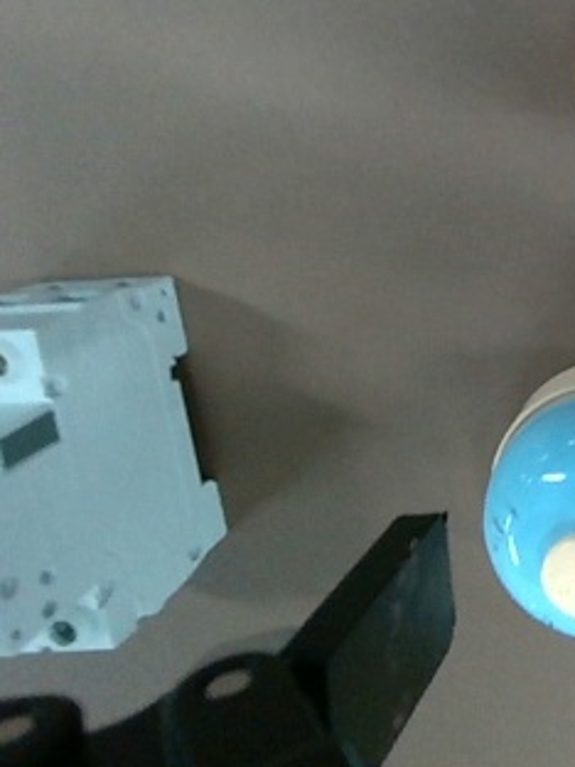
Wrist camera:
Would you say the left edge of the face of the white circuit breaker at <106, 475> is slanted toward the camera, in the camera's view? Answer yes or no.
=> yes
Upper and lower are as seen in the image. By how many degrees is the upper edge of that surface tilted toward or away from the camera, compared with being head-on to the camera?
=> 3 degrees toward the camera
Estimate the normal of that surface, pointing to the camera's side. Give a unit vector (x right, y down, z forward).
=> [0.87, -0.01, -0.50]
